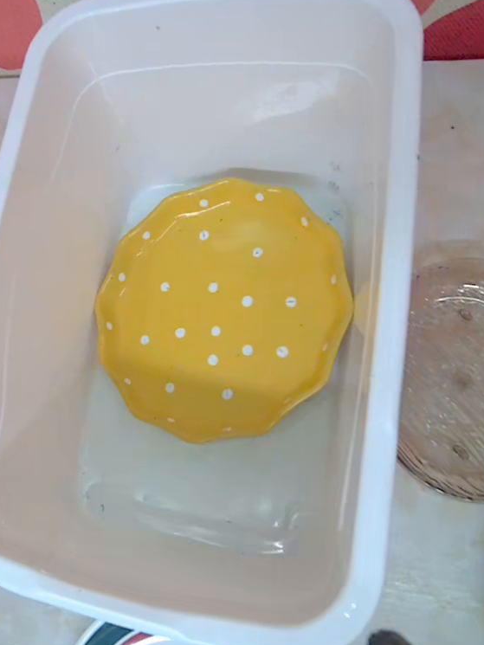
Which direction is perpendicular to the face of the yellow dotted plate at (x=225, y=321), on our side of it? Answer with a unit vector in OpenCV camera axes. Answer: (-0.14, -0.30, -0.94)
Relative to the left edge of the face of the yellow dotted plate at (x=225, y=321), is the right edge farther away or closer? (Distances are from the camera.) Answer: Closer
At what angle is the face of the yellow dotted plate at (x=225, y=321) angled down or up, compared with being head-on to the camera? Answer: 18 degrees up
